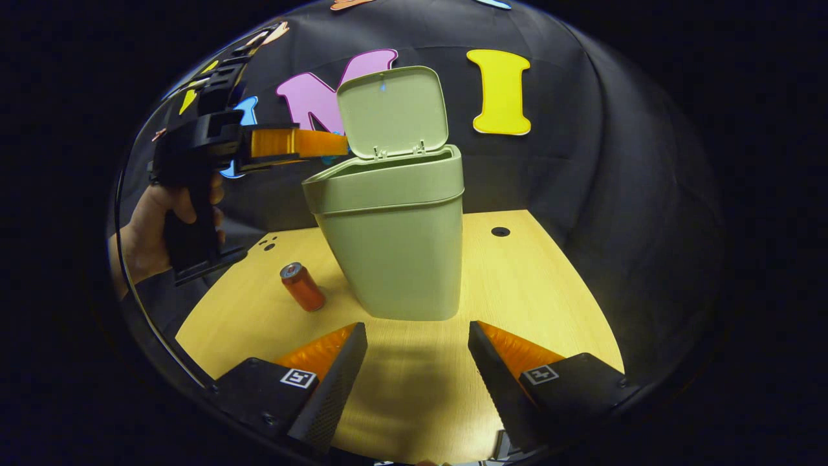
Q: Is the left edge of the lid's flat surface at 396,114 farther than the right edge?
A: Yes
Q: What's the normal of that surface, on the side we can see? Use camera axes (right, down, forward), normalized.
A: x=-0.13, y=0.55, z=-0.83
